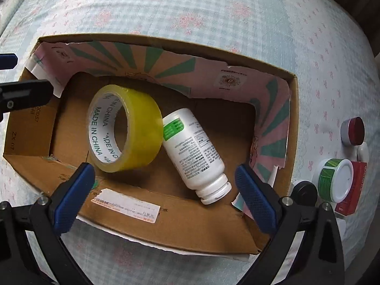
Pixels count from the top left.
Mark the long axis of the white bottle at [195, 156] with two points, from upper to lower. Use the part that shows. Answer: [171, 113] and [218, 200]
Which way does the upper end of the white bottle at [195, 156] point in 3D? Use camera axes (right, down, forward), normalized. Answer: [-0.48, -0.88, -0.02]
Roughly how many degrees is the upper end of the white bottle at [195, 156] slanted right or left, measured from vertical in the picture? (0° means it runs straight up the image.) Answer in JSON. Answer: {"direction": "left", "degrees": 28}
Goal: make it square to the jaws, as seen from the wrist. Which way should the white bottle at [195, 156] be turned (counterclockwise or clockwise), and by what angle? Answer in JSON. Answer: {"turn": "clockwise", "degrees": 31}
